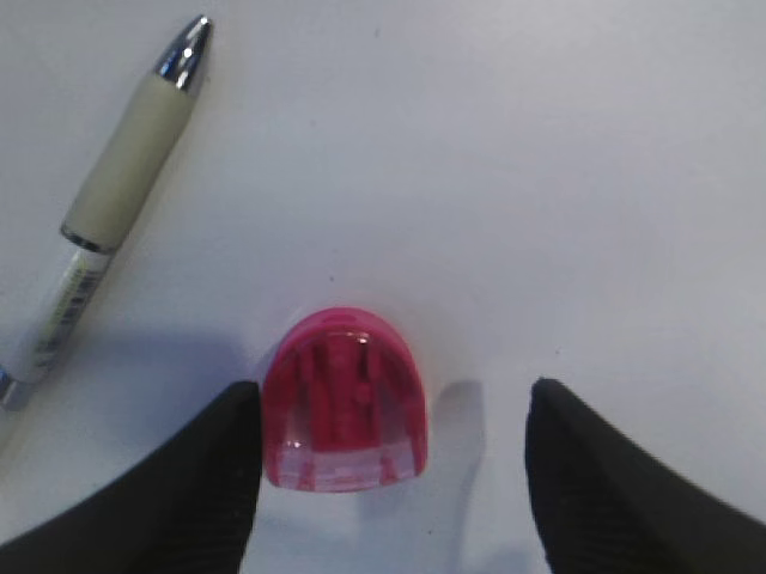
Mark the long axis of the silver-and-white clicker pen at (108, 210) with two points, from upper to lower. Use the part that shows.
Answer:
(205, 17) and (2, 418)
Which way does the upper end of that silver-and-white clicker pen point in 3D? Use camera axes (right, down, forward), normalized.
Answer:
x=0.48, y=-0.87, z=-0.11
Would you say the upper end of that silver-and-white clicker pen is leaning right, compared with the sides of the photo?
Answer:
yes
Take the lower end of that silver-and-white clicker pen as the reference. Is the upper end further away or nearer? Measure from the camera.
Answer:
nearer
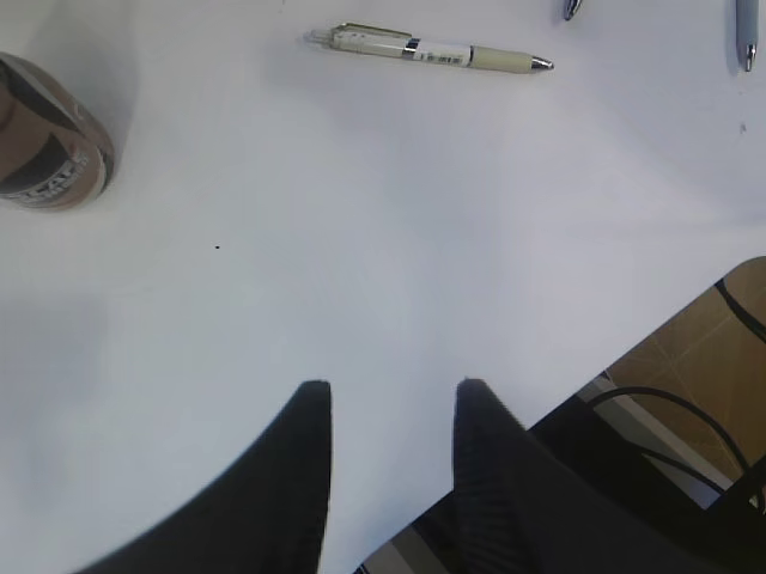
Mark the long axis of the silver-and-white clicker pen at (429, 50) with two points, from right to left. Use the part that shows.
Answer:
(553, 69) and (306, 30)
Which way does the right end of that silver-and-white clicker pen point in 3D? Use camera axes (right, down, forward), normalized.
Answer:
x=0.98, y=0.09, z=0.16
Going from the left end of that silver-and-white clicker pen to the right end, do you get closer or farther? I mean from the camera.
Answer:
farther
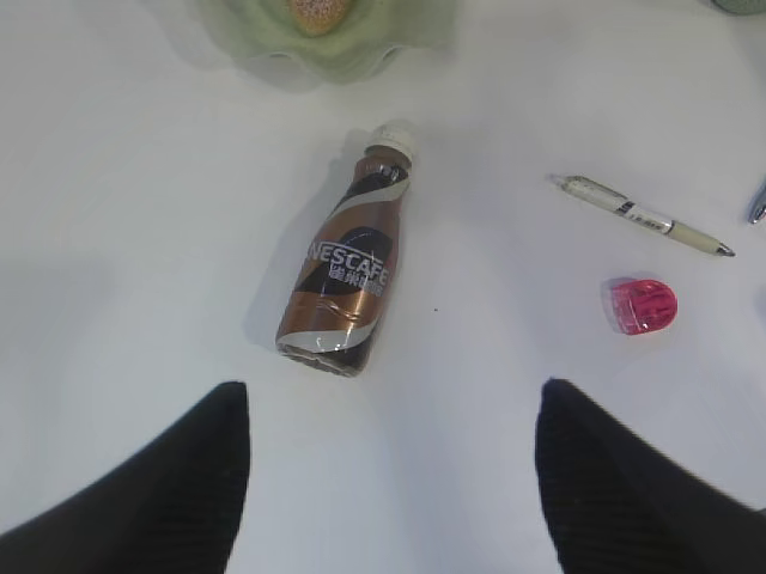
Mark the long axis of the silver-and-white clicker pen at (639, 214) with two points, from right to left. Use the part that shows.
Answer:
(733, 256) and (554, 176)
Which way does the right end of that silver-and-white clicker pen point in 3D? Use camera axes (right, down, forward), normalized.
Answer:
x=0.92, y=0.40, z=0.05
